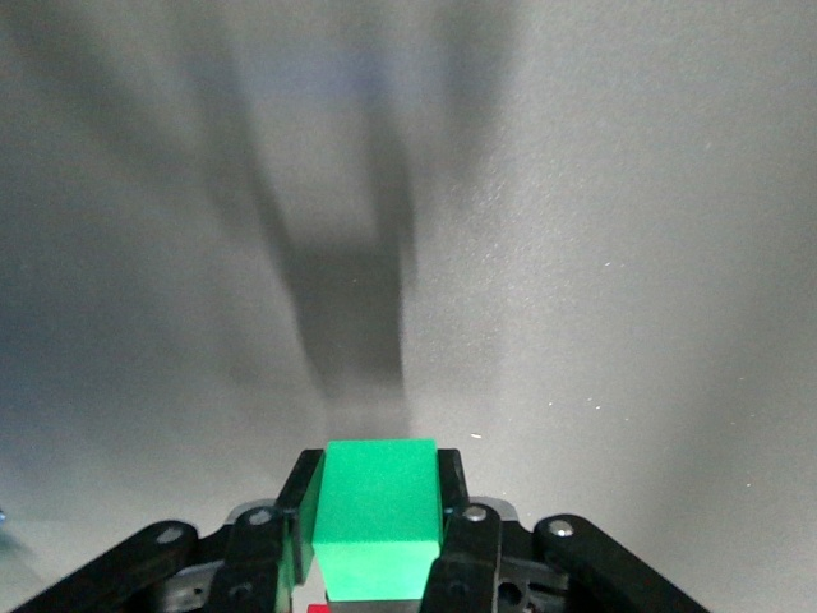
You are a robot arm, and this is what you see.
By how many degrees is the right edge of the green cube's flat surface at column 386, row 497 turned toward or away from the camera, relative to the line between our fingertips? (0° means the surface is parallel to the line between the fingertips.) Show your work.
Normal (right, down, forward): (-0.03, -0.78, -0.62)
Line between the fingertips: (1.00, -0.02, -0.01)
Result: 1° toward the camera
